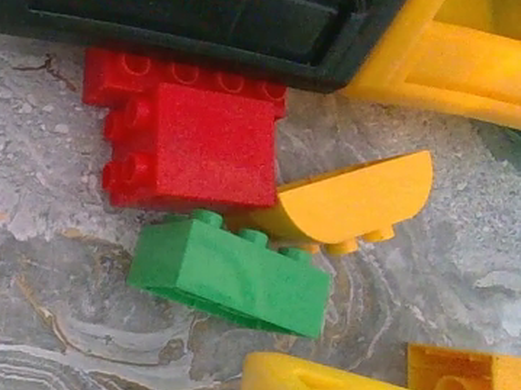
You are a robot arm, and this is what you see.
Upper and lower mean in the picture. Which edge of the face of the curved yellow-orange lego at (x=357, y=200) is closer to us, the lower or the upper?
lower
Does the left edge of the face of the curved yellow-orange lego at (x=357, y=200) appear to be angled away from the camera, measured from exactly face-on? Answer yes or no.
no
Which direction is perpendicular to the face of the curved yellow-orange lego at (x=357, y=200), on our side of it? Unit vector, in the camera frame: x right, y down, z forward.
(0.61, -0.11, -0.78)
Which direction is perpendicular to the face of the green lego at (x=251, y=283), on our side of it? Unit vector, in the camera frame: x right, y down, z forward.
(0.60, -0.11, -0.80)
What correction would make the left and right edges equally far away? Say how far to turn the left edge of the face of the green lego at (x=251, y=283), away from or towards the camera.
turn it 36 deg away from the camera
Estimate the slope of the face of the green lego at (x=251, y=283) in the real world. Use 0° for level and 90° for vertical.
1 deg
